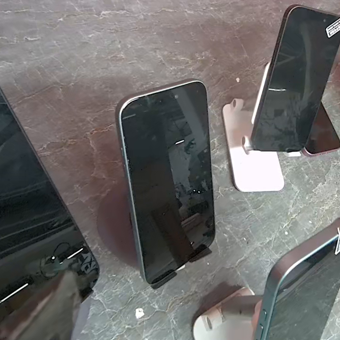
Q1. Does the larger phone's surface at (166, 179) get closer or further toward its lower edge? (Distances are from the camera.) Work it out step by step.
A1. Normal (right, down, forward): [0.53, 0.37, -0.76]
Result: further

